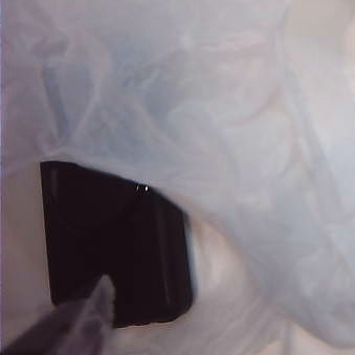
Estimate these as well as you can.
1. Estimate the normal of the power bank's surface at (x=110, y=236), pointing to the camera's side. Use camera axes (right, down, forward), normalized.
x=-0.55, y=0.00, z=-0.83
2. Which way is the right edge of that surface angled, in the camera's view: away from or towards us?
Towards us
